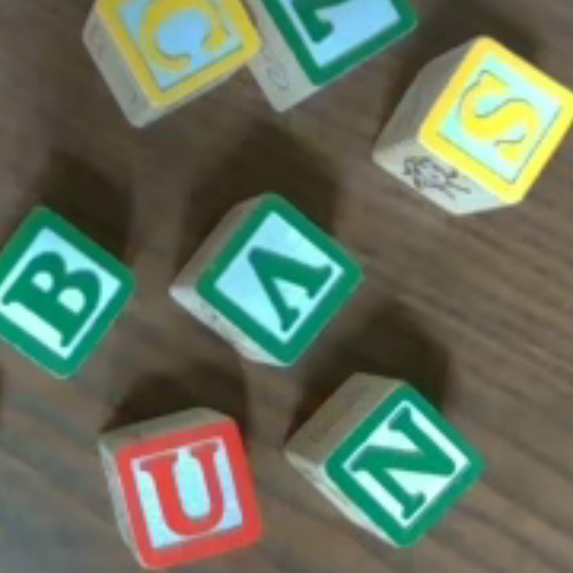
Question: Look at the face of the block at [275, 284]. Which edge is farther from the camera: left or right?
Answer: right

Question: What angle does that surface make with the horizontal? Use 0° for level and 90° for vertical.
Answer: 1 degree

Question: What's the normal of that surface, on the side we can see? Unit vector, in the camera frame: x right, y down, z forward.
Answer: x=0.29, y=-0.01, z=-0.96

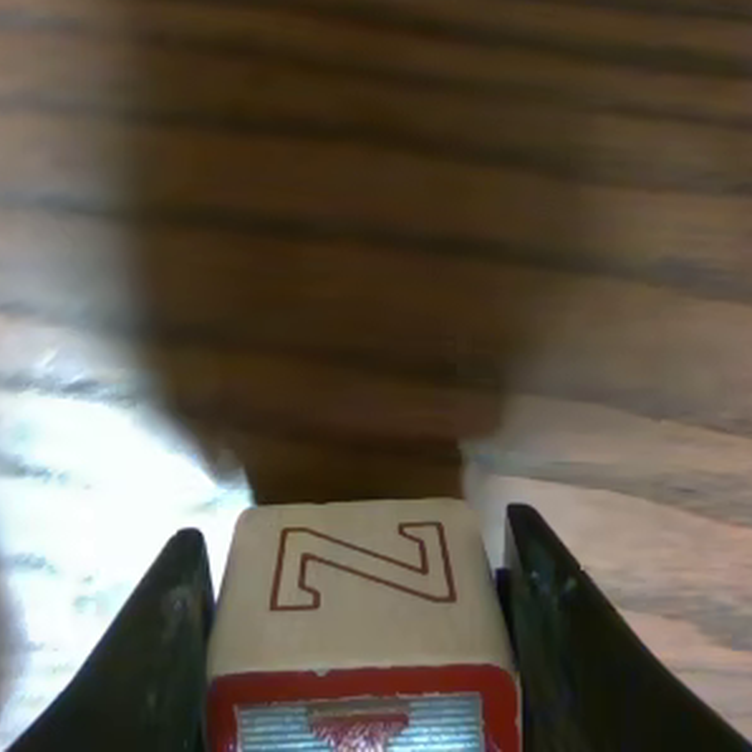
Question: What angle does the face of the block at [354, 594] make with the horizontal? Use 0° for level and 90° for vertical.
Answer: 83 degrees

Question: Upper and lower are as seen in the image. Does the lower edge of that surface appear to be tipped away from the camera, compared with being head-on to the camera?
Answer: no

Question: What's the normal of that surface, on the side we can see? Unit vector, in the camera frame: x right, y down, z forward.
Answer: x=0.00, y=-0.88, z=-0.48

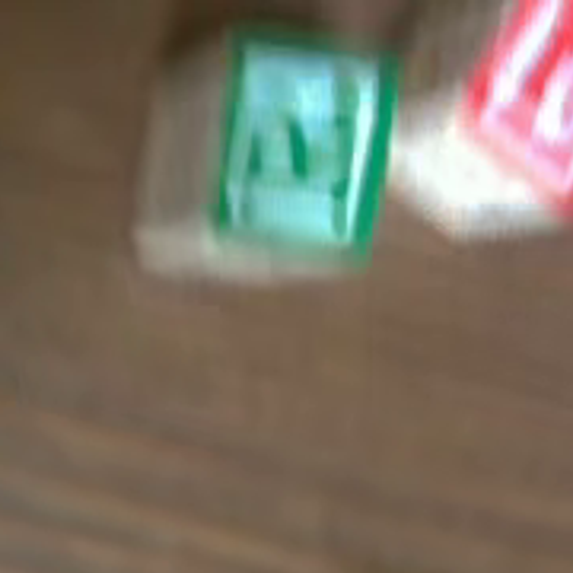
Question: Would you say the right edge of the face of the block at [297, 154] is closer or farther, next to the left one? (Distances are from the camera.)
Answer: farther

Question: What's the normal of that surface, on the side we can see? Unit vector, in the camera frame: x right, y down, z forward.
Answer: x=0.45, y=-0.04, z=-0.89

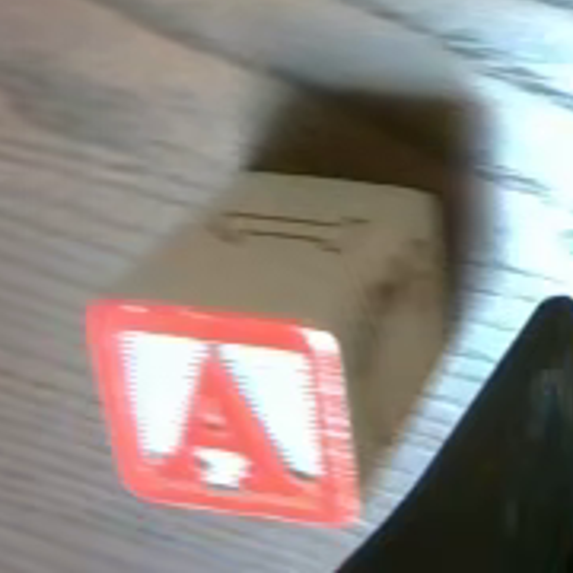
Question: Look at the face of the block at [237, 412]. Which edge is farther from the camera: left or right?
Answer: left

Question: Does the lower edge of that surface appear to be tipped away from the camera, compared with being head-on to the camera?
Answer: yes

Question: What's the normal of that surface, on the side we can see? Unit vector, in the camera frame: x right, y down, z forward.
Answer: x=-0.45, y=0.53, z=-0.72

